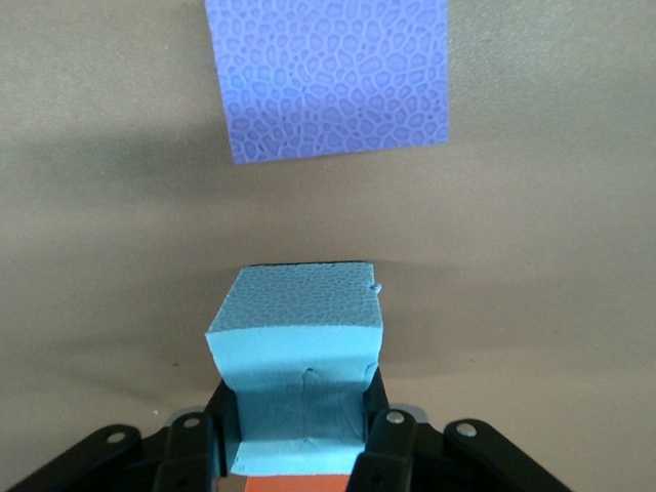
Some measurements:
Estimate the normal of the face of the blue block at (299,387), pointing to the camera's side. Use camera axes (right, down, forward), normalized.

[-0.04, 0.29, -0.96]

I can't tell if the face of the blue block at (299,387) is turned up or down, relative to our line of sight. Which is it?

Down

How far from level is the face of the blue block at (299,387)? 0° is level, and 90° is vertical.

3°

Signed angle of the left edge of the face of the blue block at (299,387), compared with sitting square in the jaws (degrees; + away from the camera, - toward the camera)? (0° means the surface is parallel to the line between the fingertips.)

2

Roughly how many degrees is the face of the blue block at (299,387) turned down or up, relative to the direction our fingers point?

Down by 10°

